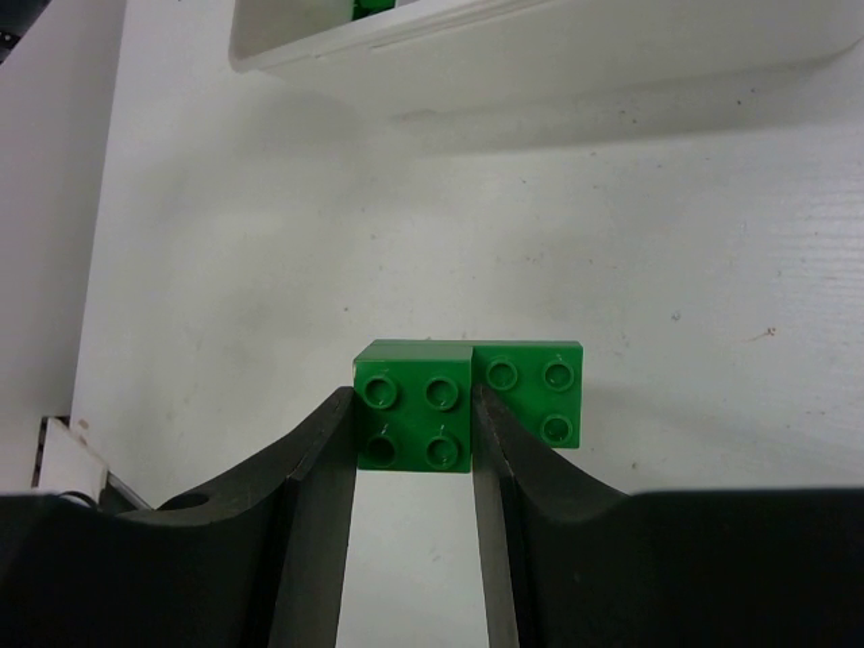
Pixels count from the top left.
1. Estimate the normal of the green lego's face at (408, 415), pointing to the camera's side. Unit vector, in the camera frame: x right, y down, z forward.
[-0.05, 0.05, -1.00]
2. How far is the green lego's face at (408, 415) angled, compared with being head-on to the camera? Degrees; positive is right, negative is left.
-5
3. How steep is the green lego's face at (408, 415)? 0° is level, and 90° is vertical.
37 deg
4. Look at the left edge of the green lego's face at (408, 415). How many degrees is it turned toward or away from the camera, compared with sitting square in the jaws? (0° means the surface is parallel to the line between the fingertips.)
2 deg away from the camera
